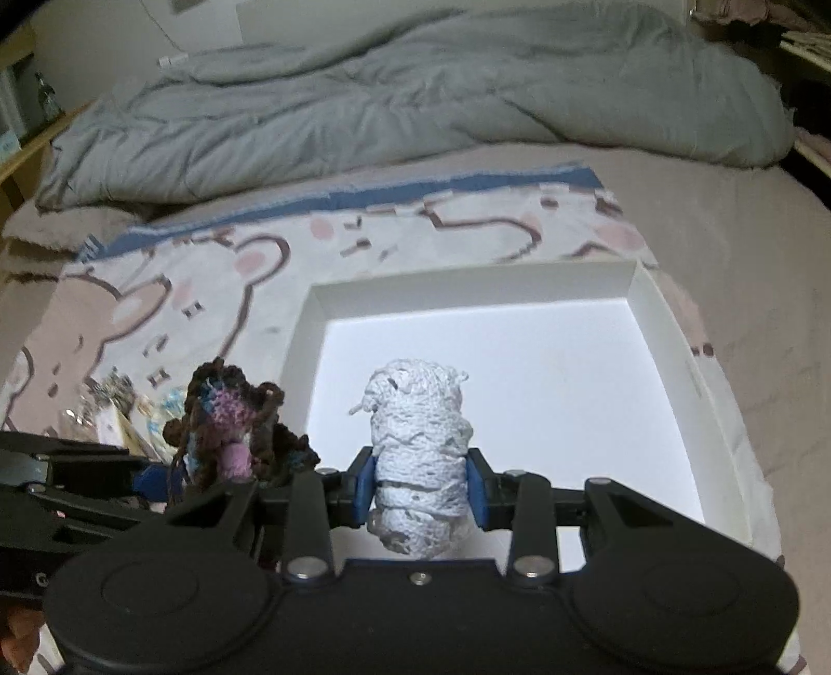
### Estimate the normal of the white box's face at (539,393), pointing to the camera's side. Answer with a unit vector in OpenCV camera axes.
[-0.13, -0.65, -0.75]

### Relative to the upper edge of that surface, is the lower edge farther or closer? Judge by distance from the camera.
Closer

